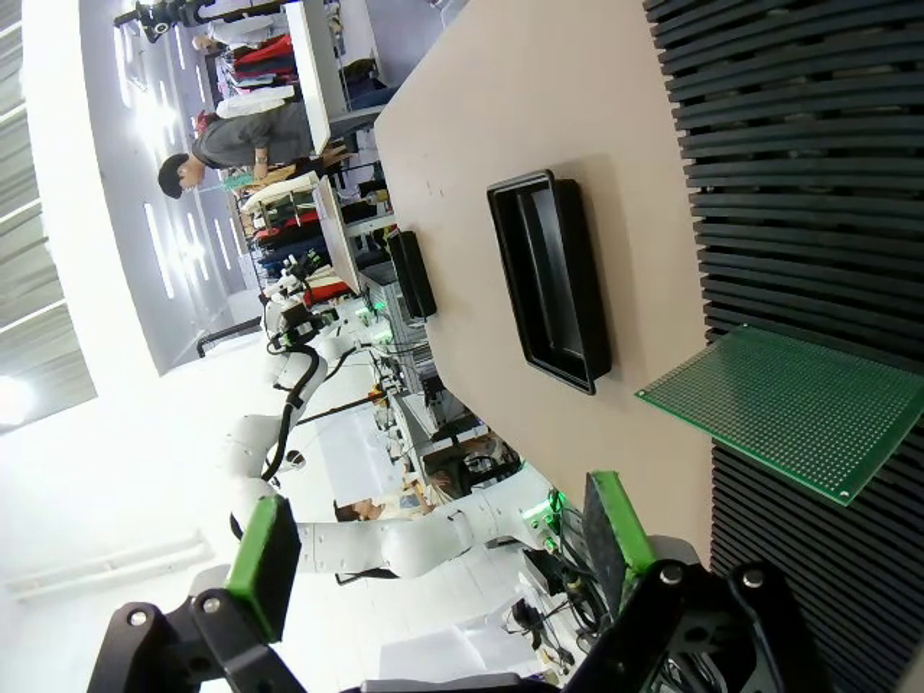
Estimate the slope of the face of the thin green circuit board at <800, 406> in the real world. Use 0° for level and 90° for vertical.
81°

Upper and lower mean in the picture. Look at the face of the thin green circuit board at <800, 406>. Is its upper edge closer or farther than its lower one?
farther

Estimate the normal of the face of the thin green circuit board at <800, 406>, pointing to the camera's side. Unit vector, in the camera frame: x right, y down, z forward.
(-0.36, -0.87, -0.34)

